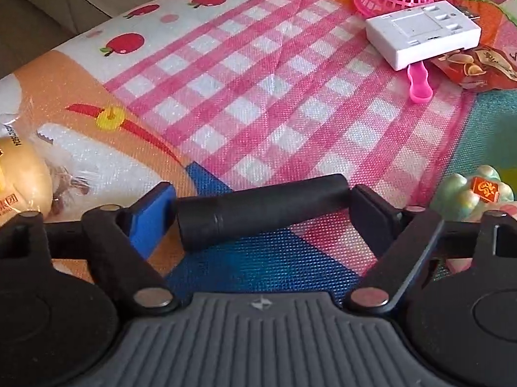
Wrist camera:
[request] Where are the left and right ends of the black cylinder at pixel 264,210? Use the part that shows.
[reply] 178,228 and 349,188
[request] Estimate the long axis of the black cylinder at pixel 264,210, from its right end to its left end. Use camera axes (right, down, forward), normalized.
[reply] (-0.91, 0.20, -0.35)
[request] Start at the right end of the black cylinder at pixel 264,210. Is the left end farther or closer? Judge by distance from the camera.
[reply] Closer.
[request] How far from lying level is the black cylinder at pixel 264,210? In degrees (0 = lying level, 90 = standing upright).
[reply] 9°.
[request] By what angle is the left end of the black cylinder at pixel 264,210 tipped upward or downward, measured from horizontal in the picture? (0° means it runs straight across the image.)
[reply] 13° downward.
